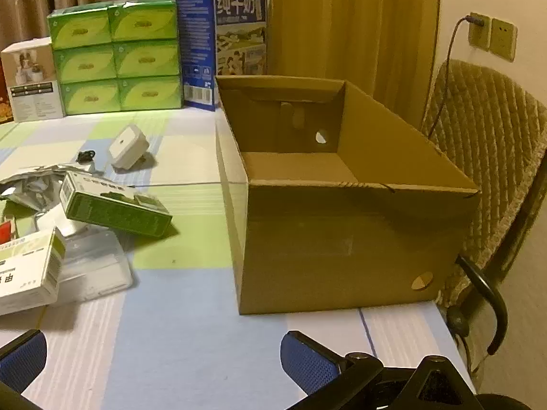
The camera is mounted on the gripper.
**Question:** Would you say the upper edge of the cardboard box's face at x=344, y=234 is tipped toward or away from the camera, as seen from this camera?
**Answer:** toward the camera

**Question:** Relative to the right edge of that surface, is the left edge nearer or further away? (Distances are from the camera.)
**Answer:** nearer

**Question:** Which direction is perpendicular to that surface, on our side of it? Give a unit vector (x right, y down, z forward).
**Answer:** [0.18, 0.54, -0.82]

